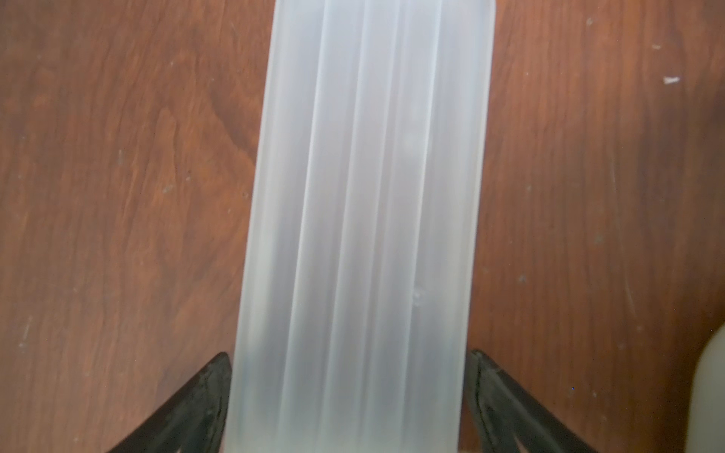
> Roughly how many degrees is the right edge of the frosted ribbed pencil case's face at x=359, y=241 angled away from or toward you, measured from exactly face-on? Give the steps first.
Normal (right, down, forward): x=0.01, y=-0.05, z=-1.00
Result: 0 degrees.
